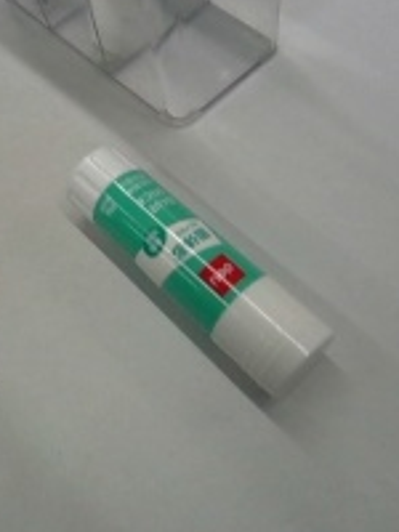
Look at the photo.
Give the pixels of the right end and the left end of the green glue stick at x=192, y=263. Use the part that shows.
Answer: x=305, y=368 and x=83, y=161
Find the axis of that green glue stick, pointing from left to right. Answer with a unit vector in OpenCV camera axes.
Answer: (0.70, 0.65, -0.31)
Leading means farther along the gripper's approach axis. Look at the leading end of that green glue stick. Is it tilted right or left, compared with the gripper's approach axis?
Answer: Left
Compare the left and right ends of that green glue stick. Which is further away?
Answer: The left end
